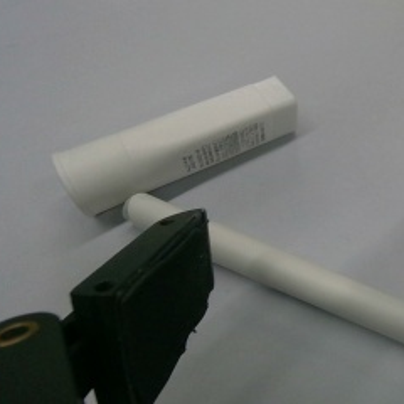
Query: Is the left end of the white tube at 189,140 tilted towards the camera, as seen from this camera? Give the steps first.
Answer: Ends: left 67,191; right 294,97
Axis, right to left (right, down, forward): x=-0.88, y=0.46, z=-0.11
Result: Yes
